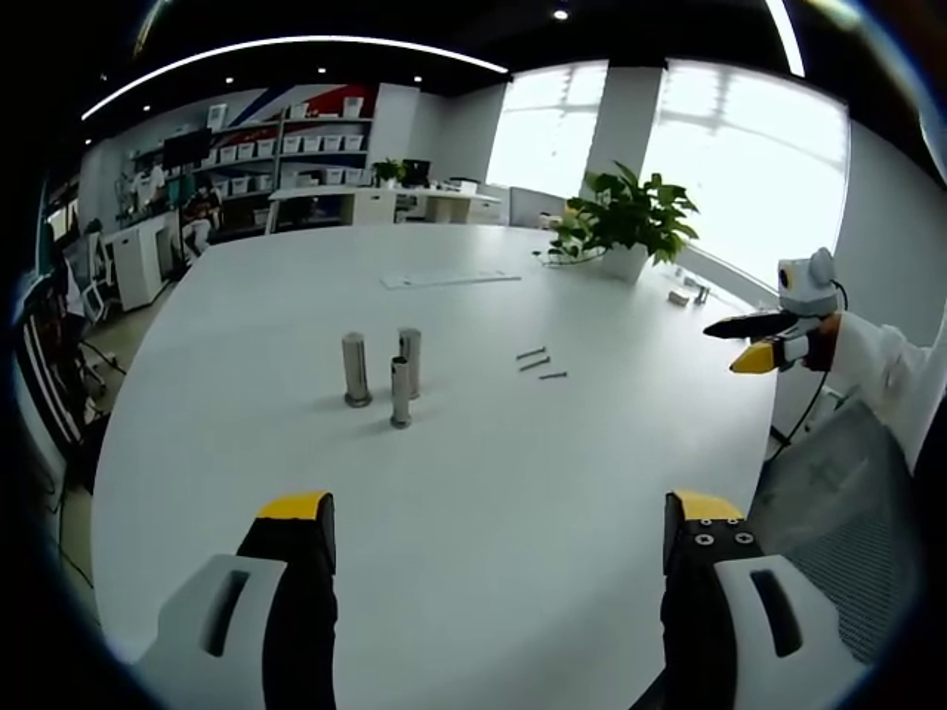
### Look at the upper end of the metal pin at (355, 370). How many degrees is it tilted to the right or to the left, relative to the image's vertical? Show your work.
Ends: upper (352, 333); lower (359, 407)
Result: left by 5°

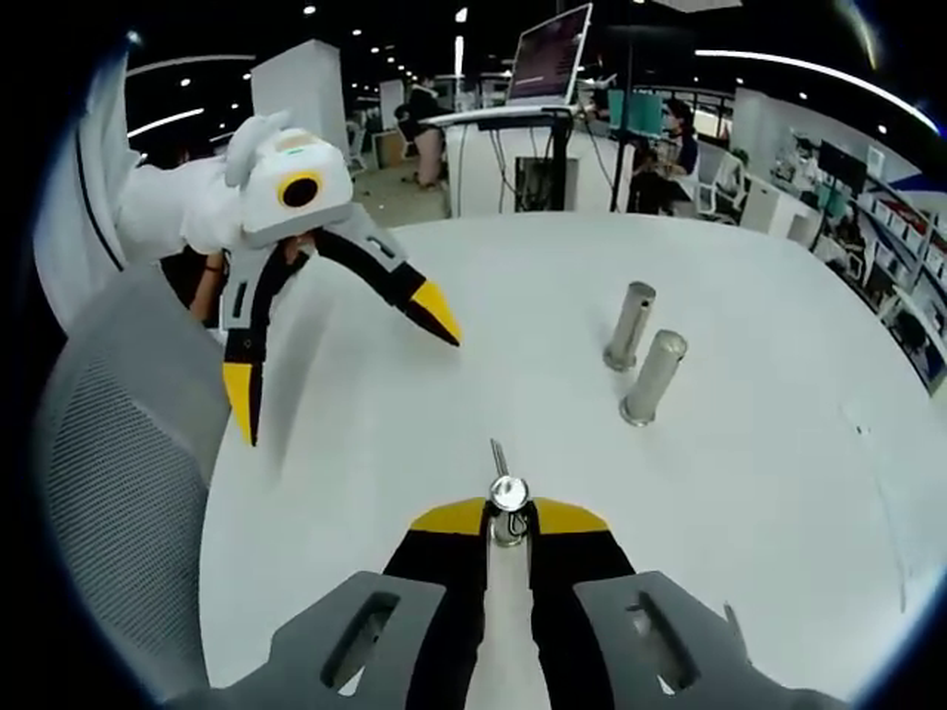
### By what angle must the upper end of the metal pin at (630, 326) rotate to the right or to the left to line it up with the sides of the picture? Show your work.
Ends: upper (644, 283); lower (614, 369)
Result: turn it left by 19°

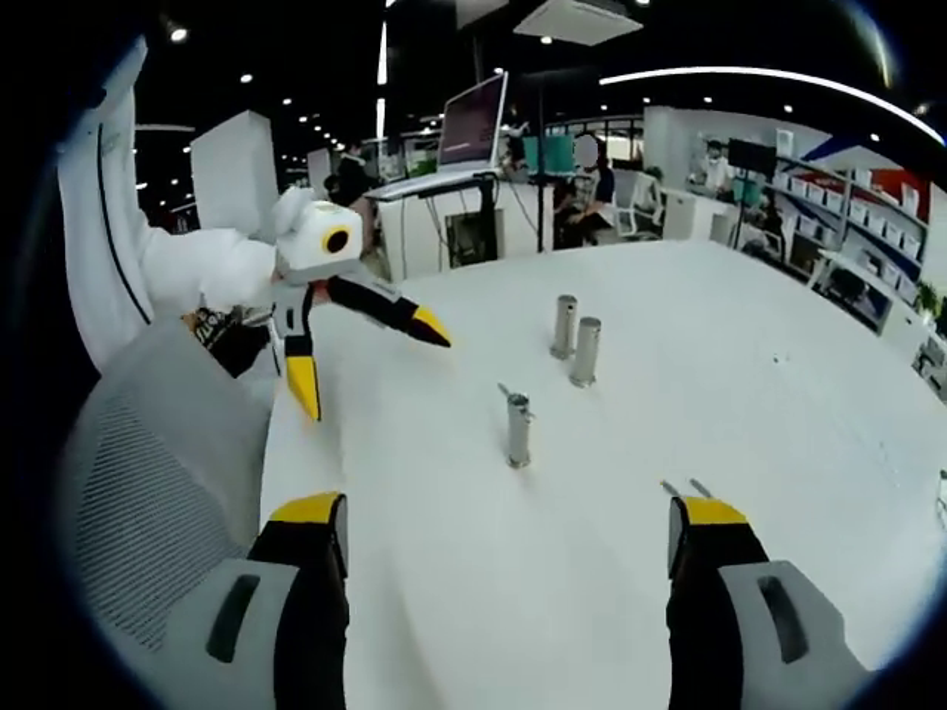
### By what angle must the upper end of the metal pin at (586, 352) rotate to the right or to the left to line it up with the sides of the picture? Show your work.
Ends: upper (591, 317); lower (580, 387)
Result: turn it left by 9°

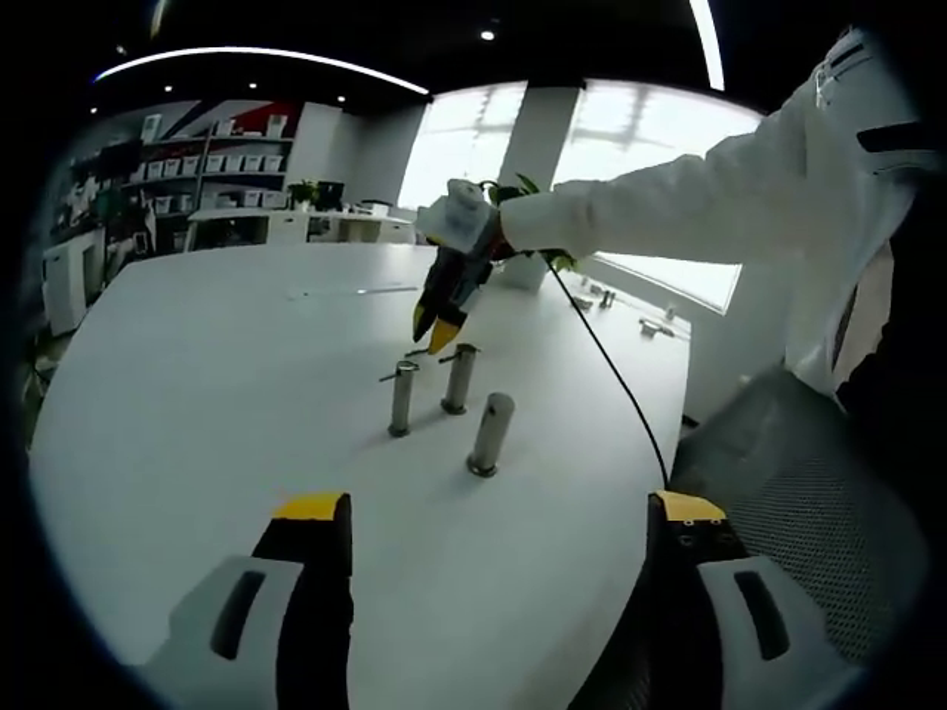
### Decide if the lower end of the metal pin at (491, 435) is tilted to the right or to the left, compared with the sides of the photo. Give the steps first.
Ends: lower (478, 476); upper (503, 393)
Result: left

